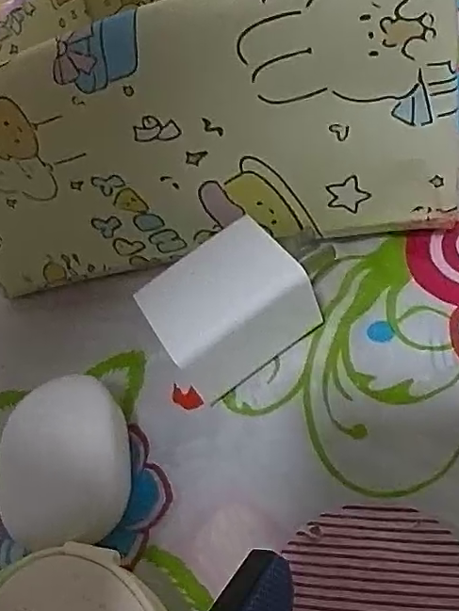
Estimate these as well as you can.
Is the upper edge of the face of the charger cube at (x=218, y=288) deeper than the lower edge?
Yes
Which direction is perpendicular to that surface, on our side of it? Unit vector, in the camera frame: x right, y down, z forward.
[-0.34, -0.61, -0.72]
